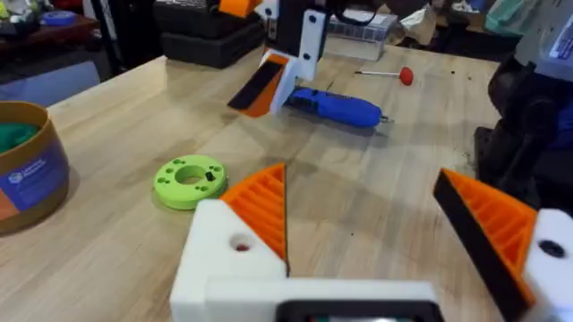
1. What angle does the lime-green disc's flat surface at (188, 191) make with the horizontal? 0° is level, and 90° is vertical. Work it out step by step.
Normal (right, down, forward): x=0.03, y=-0.79, z=-0.61
Up: x=0.03, y=-0.80, z=-0.60
Result: 1 degree
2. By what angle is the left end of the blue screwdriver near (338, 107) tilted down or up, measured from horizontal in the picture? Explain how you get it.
Ends: left (288, 94); right (390, 121)
Result: 15 degrees up
